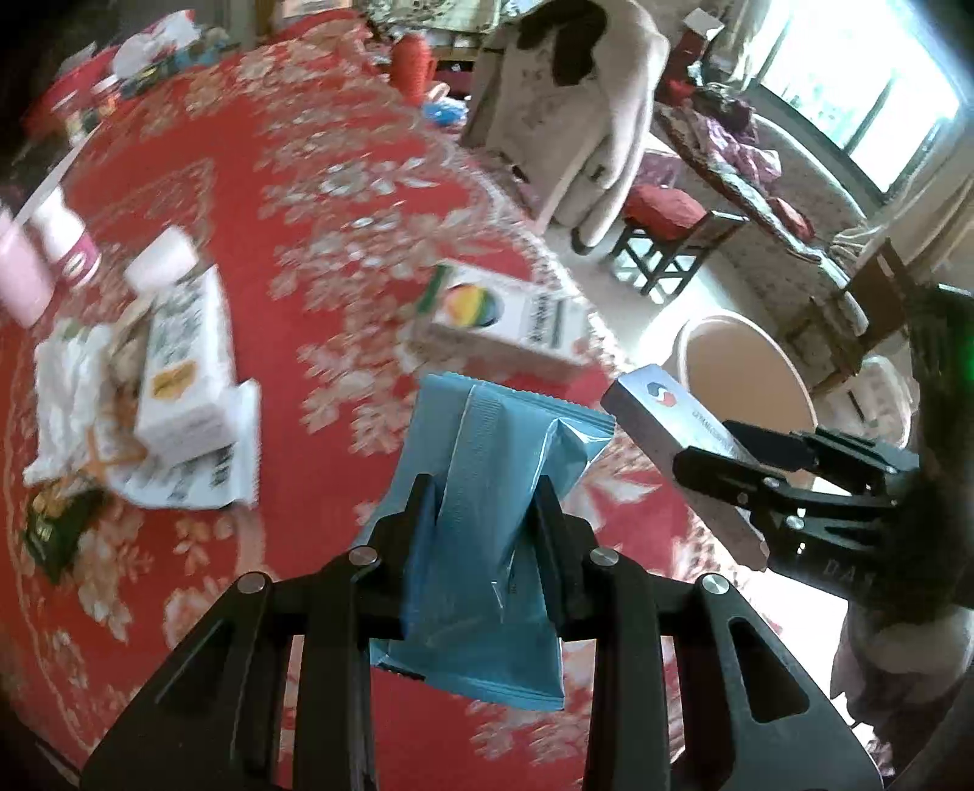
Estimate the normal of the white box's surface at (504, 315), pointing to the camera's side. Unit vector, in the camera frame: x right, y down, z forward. [0.19, -0.43, -0.88]
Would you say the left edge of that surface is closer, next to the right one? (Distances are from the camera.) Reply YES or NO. YES
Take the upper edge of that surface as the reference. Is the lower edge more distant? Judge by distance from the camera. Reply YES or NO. NO
